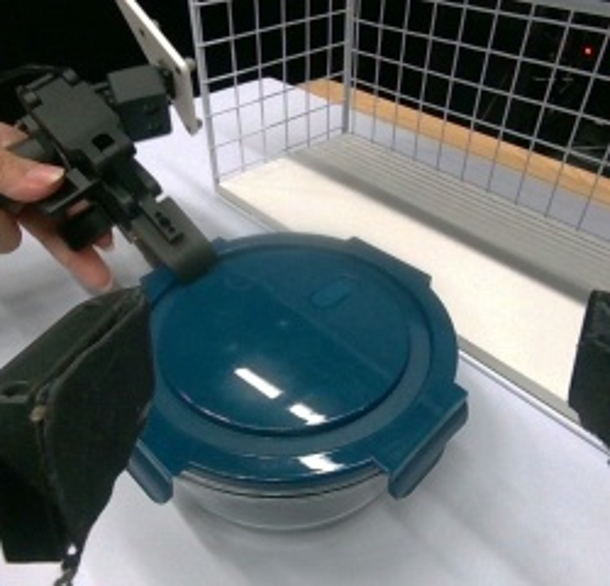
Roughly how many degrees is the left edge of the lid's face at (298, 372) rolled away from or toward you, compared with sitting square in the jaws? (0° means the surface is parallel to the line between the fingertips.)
0 degrees.
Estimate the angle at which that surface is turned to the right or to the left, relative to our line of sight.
To the left by 1 degree.
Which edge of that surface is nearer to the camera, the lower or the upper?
The lower edge.
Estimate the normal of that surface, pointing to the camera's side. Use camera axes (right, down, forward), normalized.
(0.00, -0.75, -0.66)
